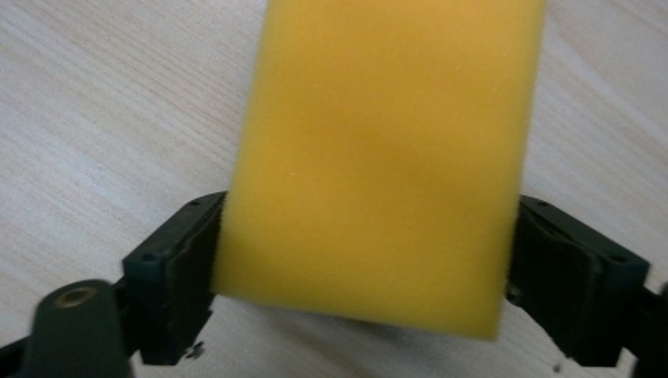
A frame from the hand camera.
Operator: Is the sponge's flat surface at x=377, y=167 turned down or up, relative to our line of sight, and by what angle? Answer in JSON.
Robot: {"direction": "up", "degrees": 8}
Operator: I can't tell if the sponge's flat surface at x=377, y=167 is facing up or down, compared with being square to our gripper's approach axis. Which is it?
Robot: up
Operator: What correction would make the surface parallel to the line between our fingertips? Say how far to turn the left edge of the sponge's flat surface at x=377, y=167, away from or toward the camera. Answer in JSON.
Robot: {"turn": "toward", "degrees": 1}
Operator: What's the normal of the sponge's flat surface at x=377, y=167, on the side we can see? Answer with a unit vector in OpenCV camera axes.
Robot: (-0.02, -0.07, -1.00)
